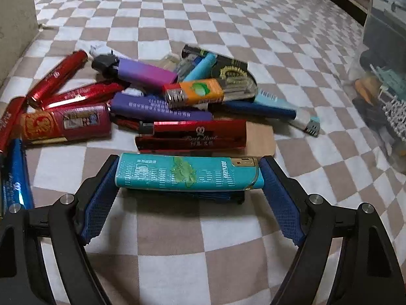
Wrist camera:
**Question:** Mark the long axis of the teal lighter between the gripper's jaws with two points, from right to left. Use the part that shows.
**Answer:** (263,174) and (115,169)

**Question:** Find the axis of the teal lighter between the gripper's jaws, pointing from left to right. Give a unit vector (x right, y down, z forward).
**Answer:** x=0.99, y=0.03, z=0.13

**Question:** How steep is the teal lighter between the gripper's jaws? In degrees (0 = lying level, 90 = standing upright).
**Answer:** 5°.

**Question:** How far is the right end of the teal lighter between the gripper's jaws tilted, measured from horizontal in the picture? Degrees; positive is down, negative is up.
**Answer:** 2

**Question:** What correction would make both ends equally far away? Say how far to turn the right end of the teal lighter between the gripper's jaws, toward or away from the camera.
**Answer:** Turn it toward the camera by 4°.

